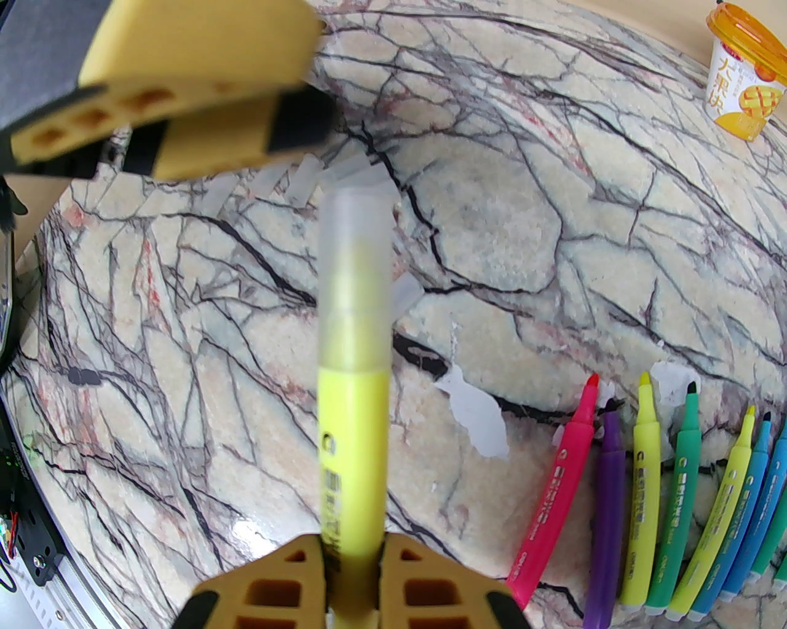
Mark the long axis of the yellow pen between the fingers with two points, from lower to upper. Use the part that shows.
column 350, row 628 and column 355, row 188
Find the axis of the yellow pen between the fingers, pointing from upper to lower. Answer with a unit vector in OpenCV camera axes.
[-0.02, 1.00, 0.05]
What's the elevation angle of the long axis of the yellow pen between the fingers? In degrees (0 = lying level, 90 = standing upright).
24 degrees
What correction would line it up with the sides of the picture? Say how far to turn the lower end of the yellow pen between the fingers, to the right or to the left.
turn it 1 degree right
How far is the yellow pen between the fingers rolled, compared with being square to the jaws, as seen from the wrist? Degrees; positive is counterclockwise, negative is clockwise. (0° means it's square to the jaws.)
-1
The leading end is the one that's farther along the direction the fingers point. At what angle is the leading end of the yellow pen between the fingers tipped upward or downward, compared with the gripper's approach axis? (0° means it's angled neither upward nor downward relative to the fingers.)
66 degrees up
